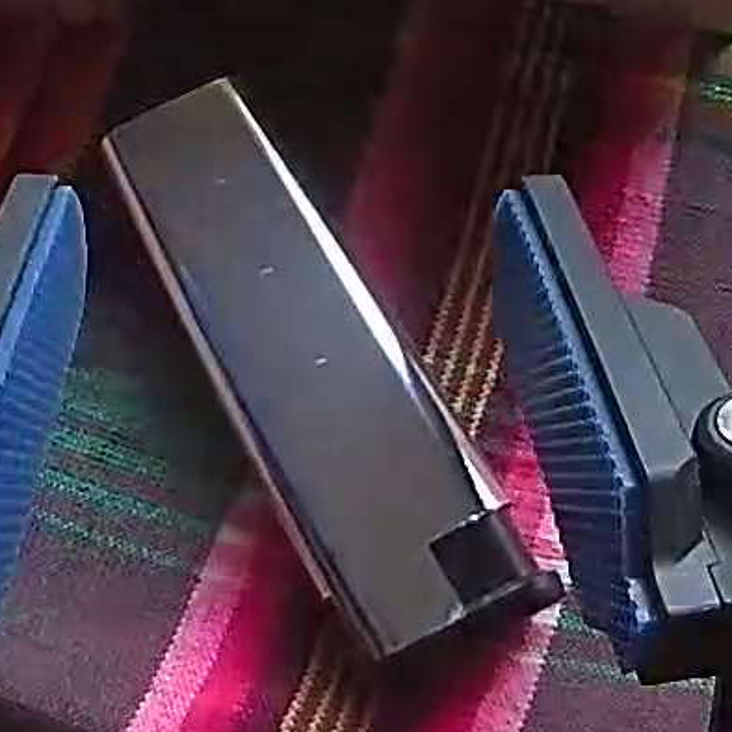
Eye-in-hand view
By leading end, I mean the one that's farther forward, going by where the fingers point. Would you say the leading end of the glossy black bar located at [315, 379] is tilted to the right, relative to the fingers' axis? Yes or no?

no

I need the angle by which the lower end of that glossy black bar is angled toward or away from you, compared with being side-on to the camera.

18 deg toward

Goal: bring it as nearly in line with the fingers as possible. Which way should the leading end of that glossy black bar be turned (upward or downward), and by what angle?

turn it 32 deg down

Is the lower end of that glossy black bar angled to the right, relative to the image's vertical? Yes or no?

yes

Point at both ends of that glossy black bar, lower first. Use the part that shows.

[476, 647] and [161, 103]

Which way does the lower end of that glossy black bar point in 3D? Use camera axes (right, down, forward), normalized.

x=0.49, y=0.83, z=-0.28

